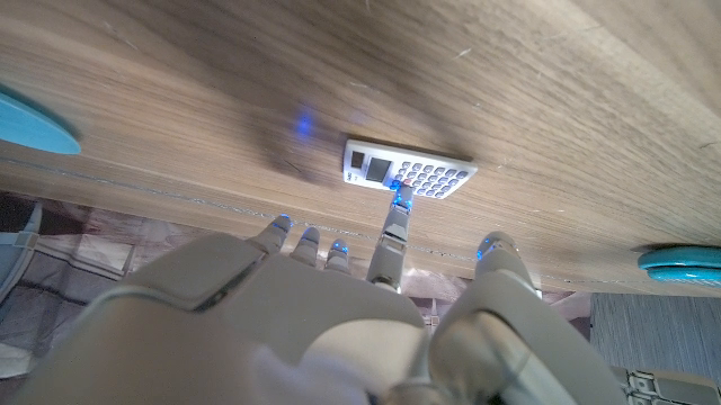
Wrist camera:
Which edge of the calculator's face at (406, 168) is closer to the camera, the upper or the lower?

The upper edge

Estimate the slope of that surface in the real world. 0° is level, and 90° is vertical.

6°

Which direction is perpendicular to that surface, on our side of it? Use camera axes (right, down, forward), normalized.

x=-0.16, y=0.90, z=-0.41

